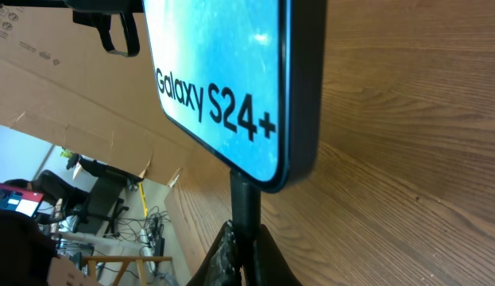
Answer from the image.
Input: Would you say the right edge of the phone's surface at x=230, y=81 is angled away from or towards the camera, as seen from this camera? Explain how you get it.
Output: Normal (right, down, forward): x=-0.83, y=0.22, z=-0.51
Result: towards the camera
